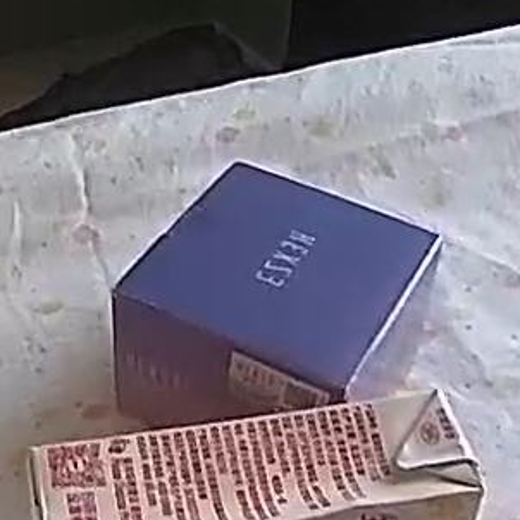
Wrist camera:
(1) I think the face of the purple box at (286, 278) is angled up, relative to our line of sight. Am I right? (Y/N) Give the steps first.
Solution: Normal (right, down, forward): x=0.07, y=-0.75, z=-0.66
Result: Y
